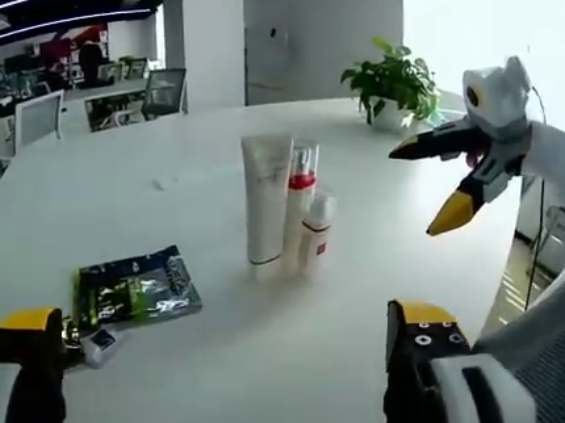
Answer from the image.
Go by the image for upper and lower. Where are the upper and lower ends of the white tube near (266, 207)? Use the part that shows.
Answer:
(265, 135) and (265, 279)
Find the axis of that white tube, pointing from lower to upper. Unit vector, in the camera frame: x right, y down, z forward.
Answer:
[0.03, -0.85, -0.52]
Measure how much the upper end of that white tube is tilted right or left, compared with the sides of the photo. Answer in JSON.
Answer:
{"direction": "none", "degrees": 0}
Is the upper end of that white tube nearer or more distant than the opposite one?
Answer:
nearer
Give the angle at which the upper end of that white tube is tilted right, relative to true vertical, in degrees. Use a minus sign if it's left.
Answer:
-3
